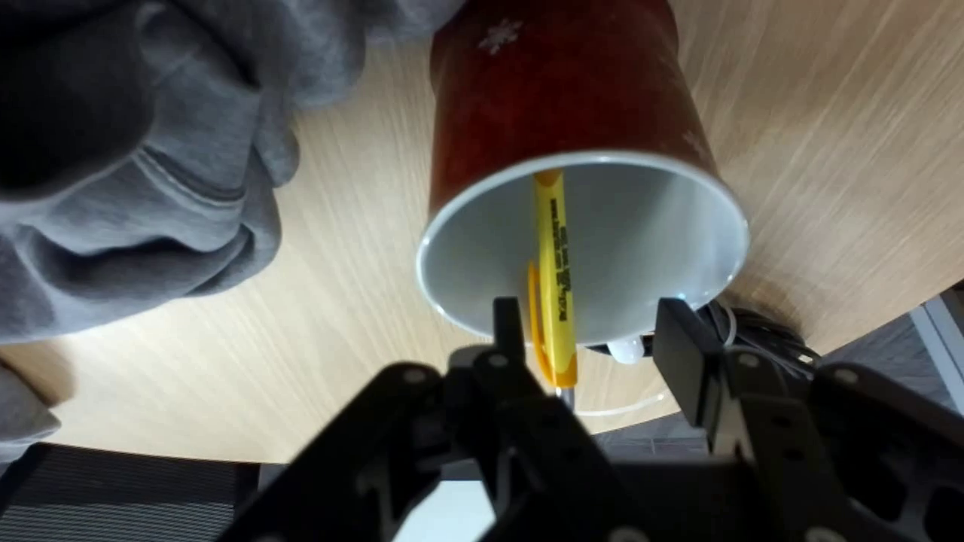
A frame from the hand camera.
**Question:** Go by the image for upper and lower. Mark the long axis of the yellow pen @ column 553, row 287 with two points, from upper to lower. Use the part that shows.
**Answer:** column 548, row 169 and column 558, row 407

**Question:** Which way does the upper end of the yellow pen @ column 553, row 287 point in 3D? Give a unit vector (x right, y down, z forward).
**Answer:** x=-0.06, y=-0.99, z=-0.13

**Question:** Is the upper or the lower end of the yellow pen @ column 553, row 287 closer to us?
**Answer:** the upper end

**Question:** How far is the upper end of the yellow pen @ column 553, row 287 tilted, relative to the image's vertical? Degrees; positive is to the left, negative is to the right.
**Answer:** 3

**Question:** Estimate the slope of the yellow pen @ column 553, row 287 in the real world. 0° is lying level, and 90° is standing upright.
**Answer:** 47 degrees

